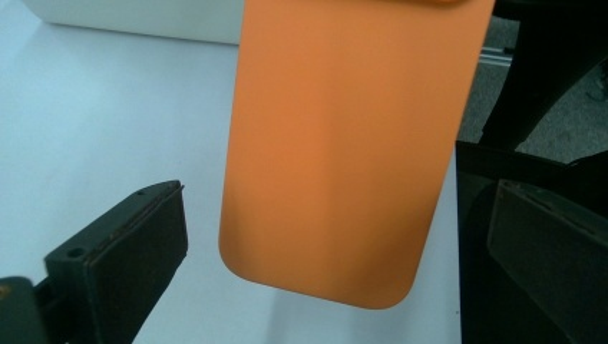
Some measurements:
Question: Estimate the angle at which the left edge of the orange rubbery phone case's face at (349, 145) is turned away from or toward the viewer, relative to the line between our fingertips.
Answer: 7 deg away from the viewer

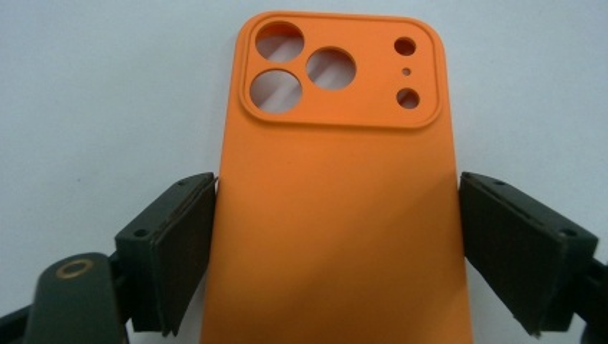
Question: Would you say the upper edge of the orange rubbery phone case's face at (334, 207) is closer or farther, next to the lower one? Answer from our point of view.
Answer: farther

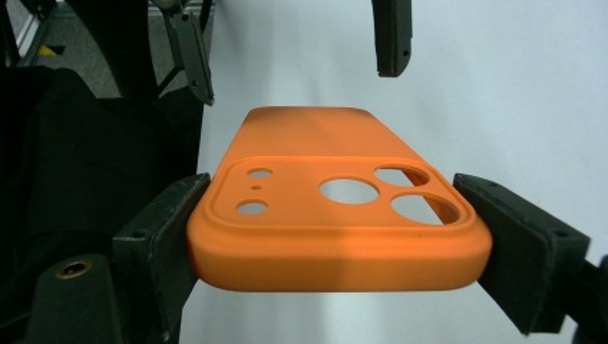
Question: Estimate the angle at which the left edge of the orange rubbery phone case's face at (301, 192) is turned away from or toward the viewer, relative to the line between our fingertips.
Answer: 1 deg toward the viewer

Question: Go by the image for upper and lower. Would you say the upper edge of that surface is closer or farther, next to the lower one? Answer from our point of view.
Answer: farther

